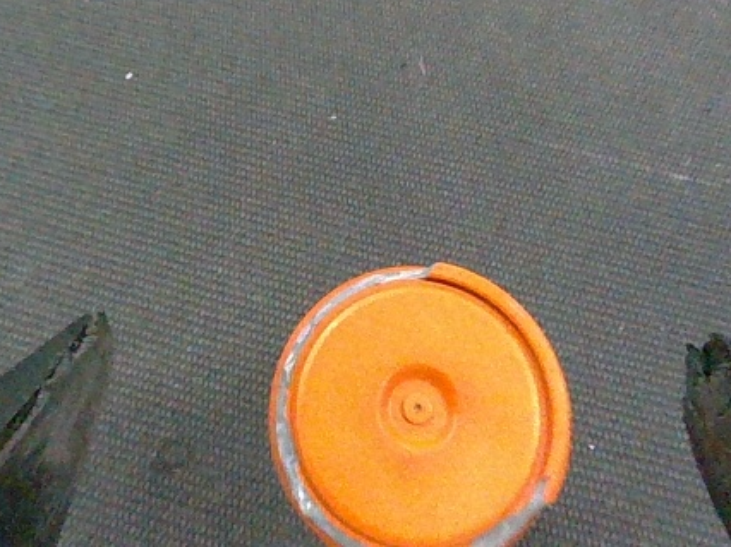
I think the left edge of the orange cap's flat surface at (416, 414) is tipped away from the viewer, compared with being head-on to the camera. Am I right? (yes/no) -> no
